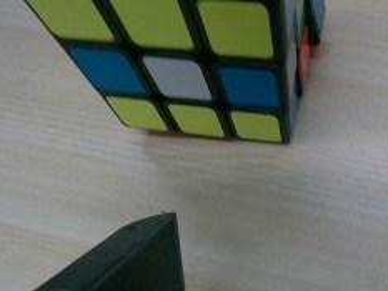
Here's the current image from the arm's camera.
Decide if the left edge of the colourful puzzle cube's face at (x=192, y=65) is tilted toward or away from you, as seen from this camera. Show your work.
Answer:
Normal (right, down, forward): [-0.25, 0.85, -0.46]
Result: away
